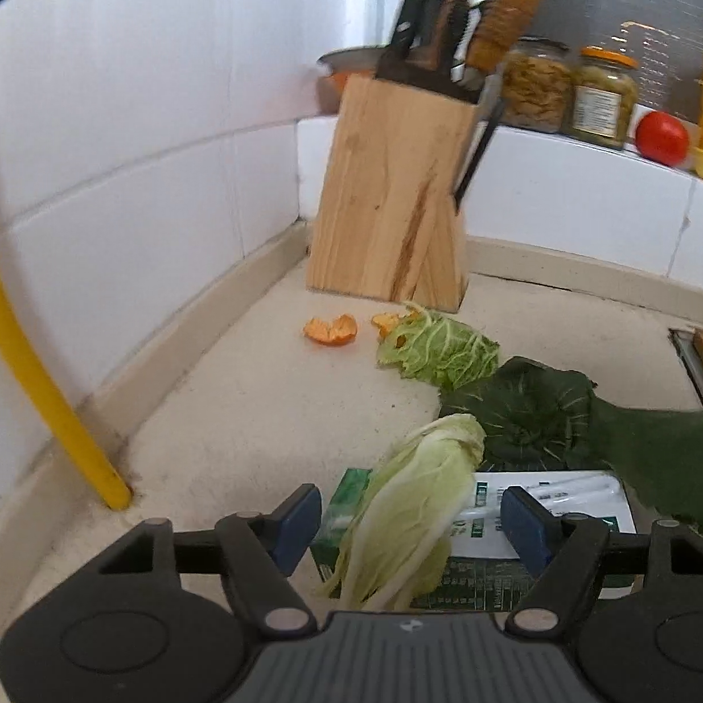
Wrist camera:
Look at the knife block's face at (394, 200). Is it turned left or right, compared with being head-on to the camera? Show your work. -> Normal (right, down, forward): x=-0.35, y=0.55, z=-0.76
Result: Left.
